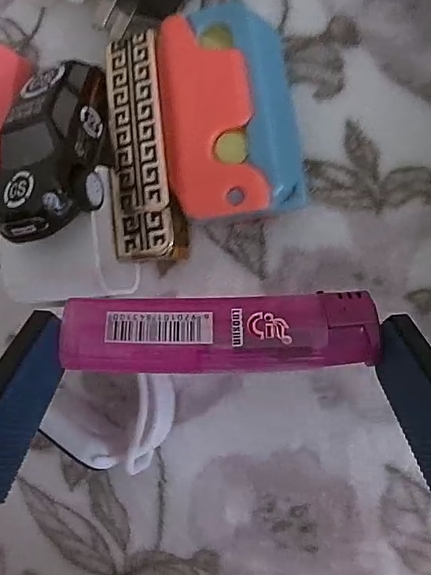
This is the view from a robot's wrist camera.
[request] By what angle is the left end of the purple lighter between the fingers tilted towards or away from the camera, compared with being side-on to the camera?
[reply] away from the camera by 1 deg
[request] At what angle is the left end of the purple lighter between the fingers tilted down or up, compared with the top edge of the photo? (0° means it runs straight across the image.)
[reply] down by 1 deg
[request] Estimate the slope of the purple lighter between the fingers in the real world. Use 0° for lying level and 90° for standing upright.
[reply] 17 deg
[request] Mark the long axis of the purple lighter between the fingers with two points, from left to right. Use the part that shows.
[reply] <58, 333> and <381, 328>
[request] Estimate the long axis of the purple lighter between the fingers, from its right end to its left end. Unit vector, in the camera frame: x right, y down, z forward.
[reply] [-1.00, 0.02, 0.03]
